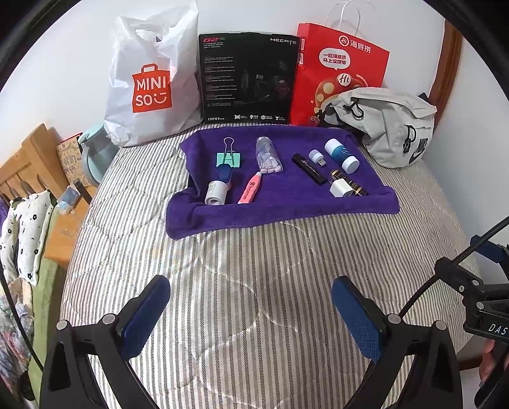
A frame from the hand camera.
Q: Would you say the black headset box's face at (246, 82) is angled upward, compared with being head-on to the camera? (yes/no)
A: no
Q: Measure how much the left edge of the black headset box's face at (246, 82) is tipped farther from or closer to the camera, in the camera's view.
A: closer by 2 degrees
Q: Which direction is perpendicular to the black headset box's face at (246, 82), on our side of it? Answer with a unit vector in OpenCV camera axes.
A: x=0.06, y=0.77, z=-0.63
